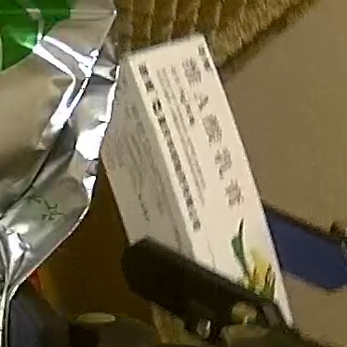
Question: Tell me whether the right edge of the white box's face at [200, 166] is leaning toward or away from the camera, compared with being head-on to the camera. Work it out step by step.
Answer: Normal (right, down, forward): x=0.68, y=-0.17, z=-0.71
Result: away

